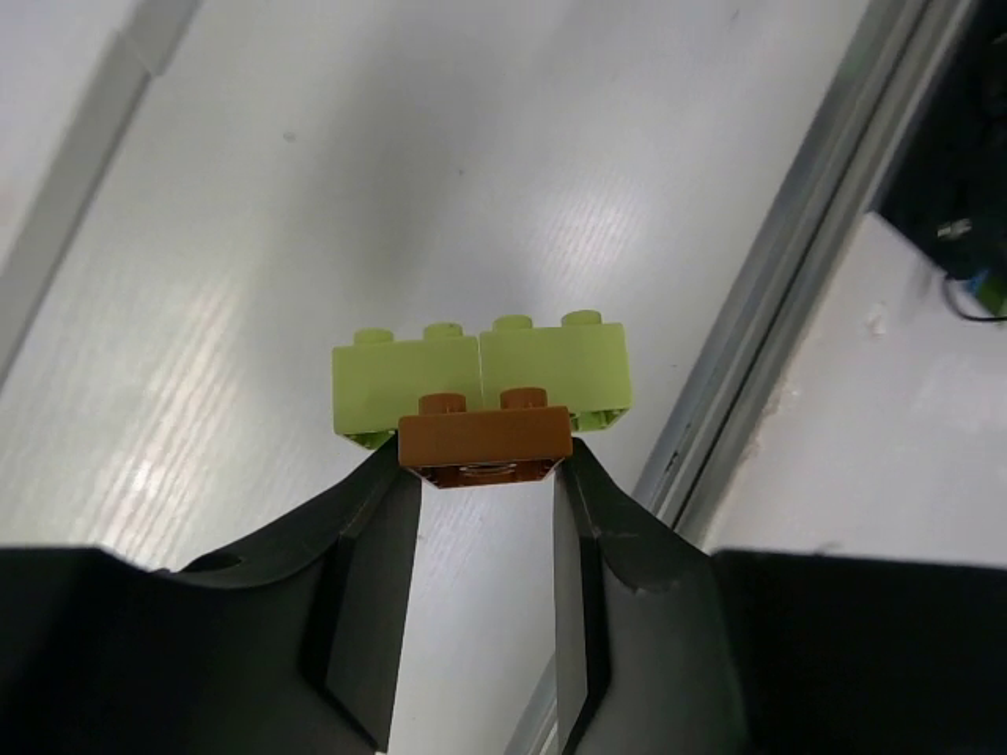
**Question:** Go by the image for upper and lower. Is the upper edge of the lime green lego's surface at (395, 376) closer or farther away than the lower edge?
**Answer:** Farther away.

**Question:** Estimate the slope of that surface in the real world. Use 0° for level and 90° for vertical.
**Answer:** 28 degrees.

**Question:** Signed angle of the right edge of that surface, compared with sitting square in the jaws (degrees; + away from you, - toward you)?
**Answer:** 0

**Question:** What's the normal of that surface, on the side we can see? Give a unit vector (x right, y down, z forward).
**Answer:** (-0.01, -0.21, -0.98)

